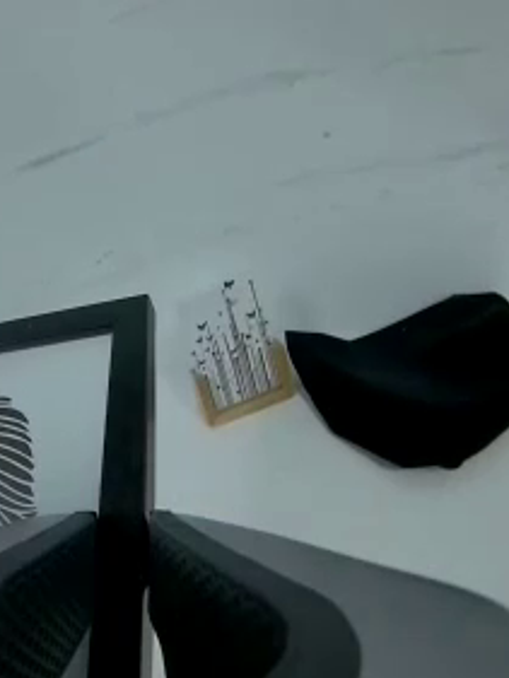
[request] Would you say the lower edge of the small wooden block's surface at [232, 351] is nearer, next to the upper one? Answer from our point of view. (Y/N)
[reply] N
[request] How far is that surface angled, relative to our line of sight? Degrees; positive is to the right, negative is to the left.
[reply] 19
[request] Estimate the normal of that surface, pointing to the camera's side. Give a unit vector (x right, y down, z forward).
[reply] x=0.37, y=0.18, z=-0.91
